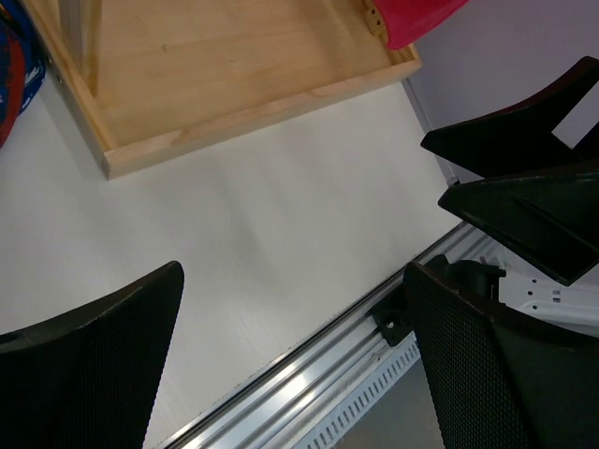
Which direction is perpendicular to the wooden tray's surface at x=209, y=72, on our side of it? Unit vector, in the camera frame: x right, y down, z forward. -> (0.50, -0.19, -0.85)
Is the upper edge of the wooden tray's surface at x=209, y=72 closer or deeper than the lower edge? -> Deeper.
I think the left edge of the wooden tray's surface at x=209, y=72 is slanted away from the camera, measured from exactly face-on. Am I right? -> No.
